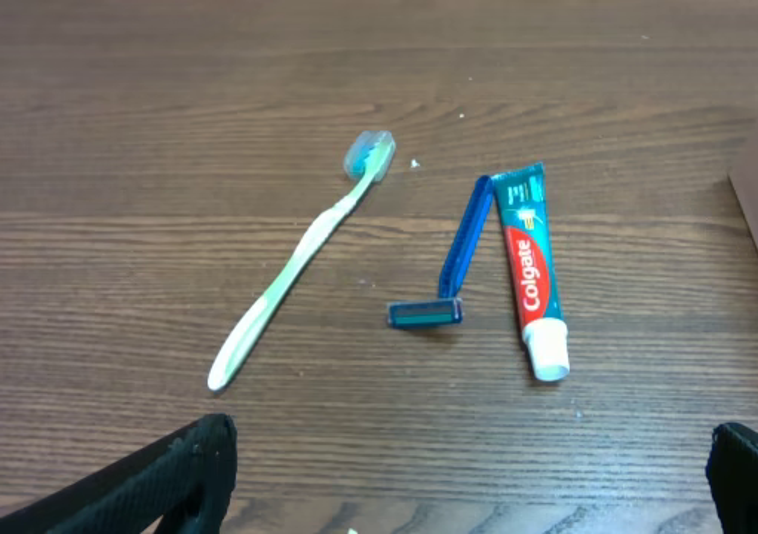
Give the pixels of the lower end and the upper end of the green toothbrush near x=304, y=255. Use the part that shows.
x=206, y=387 and x=393, y=135
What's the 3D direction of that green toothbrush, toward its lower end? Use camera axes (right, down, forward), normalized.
x=-0.46, y=0.75, z=-0.47
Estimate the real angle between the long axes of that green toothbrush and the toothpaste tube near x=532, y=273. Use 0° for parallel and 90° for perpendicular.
24 degrees.
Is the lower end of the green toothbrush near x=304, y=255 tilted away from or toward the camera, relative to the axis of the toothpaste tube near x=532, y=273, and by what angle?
Away from the camera by 14 degrees.
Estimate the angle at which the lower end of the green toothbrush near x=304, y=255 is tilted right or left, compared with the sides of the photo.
Left by 37 degrees.
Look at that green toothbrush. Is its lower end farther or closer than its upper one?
Closer.
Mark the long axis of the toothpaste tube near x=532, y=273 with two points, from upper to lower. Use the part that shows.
x=514, y=167 and x=550, y=381
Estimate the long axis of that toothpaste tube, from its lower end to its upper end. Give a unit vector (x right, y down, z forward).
x=0.07, y=-0.77, z=0.63
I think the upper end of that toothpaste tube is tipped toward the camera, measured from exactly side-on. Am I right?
No.
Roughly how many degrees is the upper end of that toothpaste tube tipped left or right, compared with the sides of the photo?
Left by 9 degrees.
